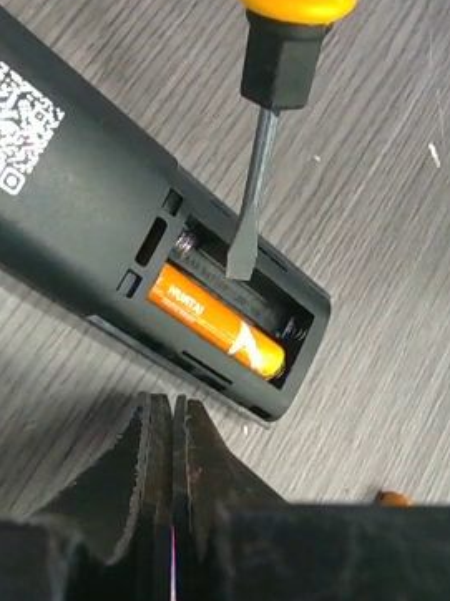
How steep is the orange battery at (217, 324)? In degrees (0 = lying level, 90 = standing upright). 0 degrees.
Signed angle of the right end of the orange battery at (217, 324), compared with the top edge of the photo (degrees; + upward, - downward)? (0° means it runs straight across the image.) -36
